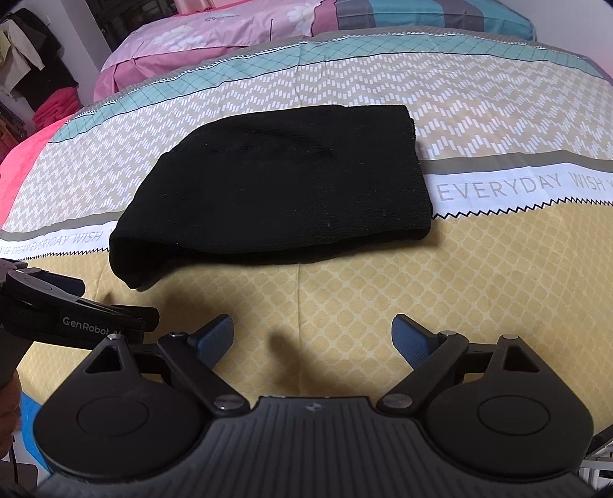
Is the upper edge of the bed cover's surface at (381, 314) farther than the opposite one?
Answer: Yes.
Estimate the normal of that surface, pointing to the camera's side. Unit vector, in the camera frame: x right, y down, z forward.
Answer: x=-0.14, y=-0.49, z=-0.86
